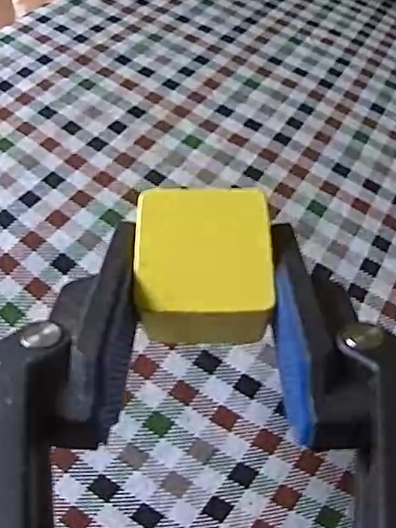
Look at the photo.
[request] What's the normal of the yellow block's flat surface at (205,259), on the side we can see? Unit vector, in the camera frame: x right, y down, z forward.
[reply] [-0.02, -0.40, -0.92]
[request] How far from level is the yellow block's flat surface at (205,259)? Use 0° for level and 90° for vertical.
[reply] 10°
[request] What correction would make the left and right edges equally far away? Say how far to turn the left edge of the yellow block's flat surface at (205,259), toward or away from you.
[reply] 0°
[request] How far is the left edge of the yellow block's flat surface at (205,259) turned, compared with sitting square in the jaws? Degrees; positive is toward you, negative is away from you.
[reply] -2
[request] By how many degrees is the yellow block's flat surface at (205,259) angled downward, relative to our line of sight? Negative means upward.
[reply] -24
